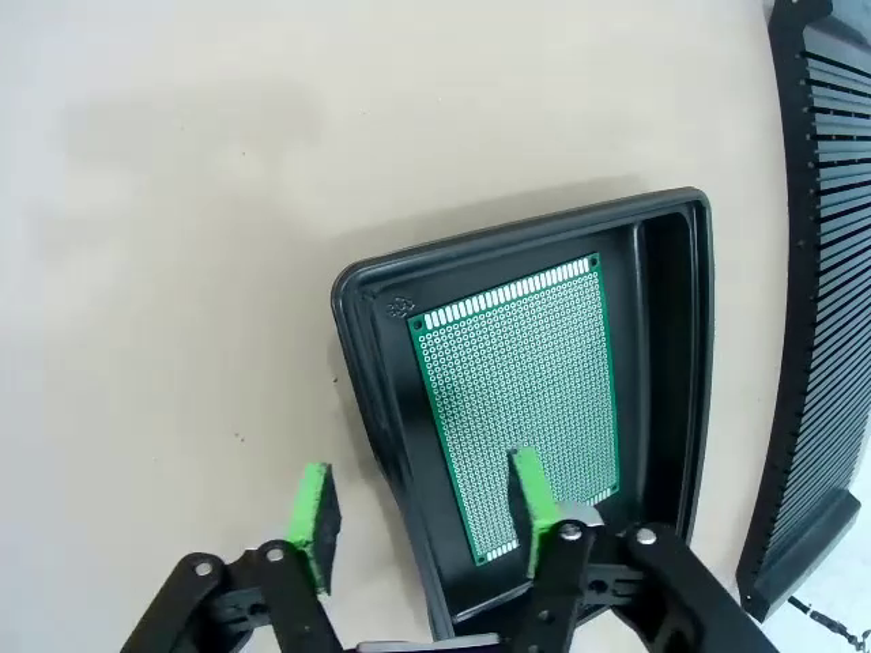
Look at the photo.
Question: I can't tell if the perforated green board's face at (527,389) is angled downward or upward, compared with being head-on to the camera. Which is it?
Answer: down

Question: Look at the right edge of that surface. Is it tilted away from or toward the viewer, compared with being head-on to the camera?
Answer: away

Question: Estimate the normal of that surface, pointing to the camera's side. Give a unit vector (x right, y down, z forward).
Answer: [0.37, 0.24, -0.90]

